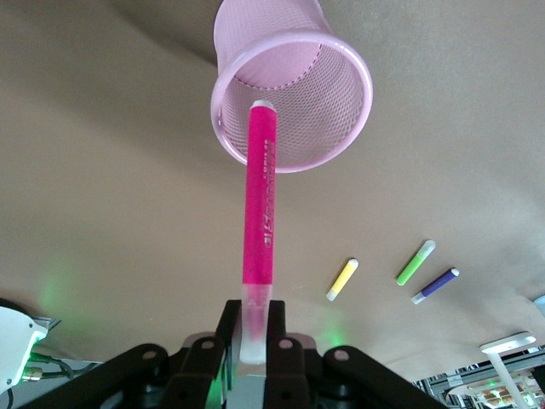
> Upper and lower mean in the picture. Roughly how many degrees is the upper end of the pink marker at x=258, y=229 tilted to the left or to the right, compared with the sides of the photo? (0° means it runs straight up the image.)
right by 2 degrees
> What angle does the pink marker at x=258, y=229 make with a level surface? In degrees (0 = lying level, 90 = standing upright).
56 degrees
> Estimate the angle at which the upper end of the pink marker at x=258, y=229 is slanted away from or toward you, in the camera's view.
away by 3 degrees
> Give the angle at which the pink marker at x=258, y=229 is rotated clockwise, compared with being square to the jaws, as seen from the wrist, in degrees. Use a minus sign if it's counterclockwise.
3
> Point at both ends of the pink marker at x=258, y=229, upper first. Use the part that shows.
x=264, y=100 and x=253, y=364
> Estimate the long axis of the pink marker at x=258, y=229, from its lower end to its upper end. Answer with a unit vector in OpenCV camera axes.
(0.04, -0.99, 0.13)
